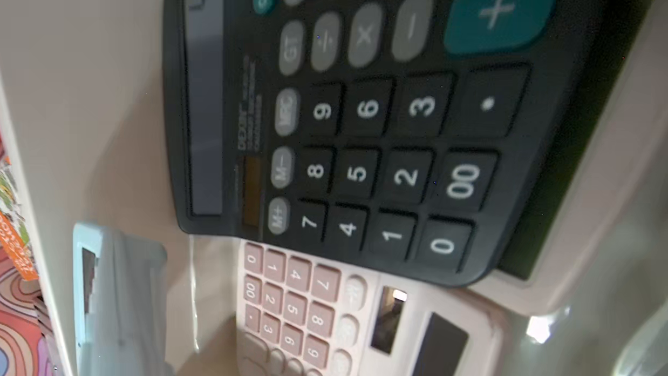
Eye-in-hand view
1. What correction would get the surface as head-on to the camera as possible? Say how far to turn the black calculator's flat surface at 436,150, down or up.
turn it 8 deg up
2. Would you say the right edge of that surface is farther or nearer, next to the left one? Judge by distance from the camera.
nearer
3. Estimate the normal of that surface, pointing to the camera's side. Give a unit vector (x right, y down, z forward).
[-0.33, 0.20, -0.92]
